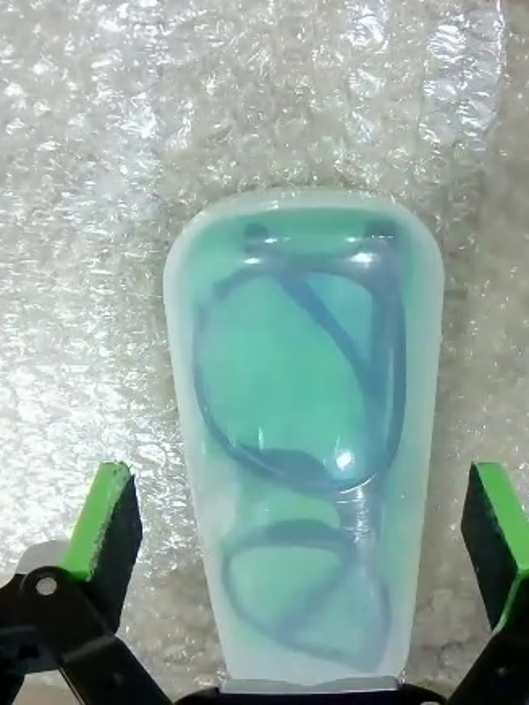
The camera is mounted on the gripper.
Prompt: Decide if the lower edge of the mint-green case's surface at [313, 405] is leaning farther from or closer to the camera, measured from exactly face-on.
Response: farther

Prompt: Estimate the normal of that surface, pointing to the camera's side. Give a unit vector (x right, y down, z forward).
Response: x=-0.10, y=0.35, z=-0.93

